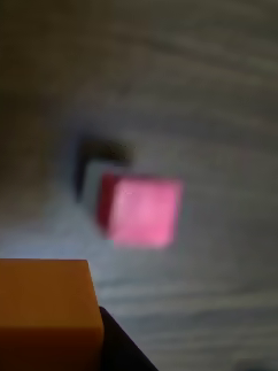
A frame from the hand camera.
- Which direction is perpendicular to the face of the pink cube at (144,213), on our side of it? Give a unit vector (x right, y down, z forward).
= (0.27, 0.30, -0.91)
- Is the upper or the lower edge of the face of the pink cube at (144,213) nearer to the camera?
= Upper.
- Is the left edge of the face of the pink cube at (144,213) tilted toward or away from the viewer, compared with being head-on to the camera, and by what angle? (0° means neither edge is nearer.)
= Toward by 17°.
